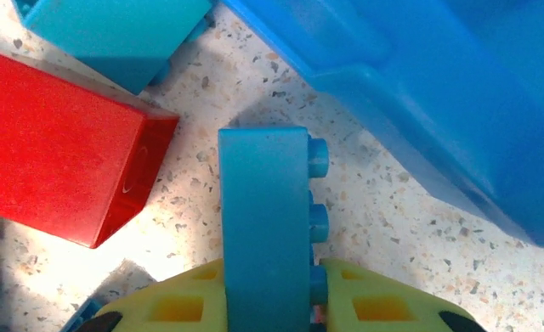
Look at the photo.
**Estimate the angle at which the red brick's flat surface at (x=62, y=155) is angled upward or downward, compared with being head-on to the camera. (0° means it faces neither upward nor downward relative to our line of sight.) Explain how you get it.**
Normal (right, down, forward): (0.08, 0.15, -0.99)
Result: Down by 8 degrees

